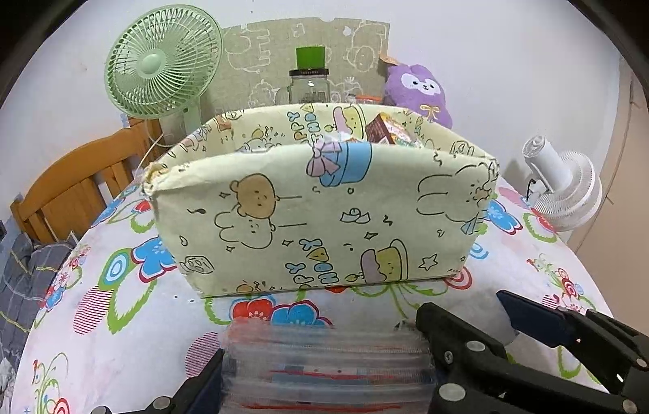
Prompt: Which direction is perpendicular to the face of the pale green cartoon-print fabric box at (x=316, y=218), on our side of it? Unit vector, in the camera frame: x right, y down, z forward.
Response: (0.12, 0.54, -0.84)

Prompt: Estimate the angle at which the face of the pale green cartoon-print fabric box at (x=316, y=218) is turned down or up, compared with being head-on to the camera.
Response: 35 degrees down

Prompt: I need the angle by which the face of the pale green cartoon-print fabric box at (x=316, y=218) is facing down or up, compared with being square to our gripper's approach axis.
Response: 35 degrees down

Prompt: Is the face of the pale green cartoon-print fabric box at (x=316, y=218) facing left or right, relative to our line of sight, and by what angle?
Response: 7 degrees right

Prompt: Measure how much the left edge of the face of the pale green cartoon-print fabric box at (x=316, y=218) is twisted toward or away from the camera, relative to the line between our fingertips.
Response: 7 degrees toward

